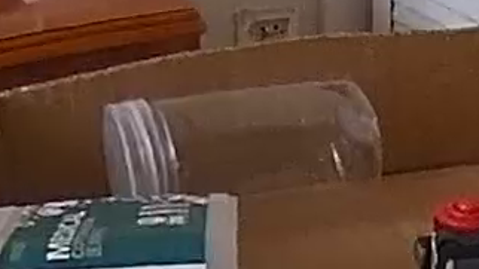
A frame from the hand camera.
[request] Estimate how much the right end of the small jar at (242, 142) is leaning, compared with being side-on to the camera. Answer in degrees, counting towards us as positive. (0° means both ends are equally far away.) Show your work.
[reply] Ends: right (379, 128); left (105, 161)
Axis, left to right (right, down, forward): [0.95, -0.12, 0.28]
Result: -17
